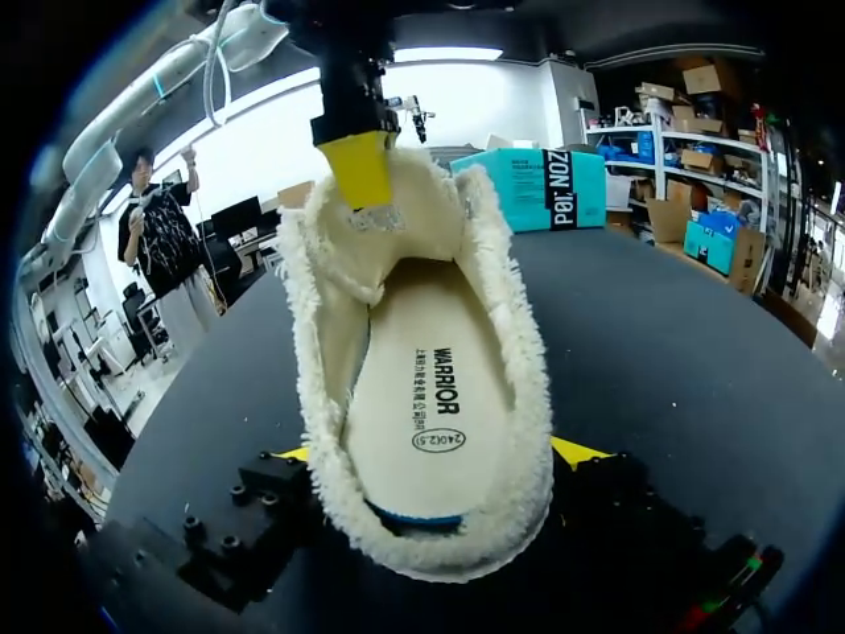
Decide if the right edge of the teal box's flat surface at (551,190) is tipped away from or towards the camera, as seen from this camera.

Away

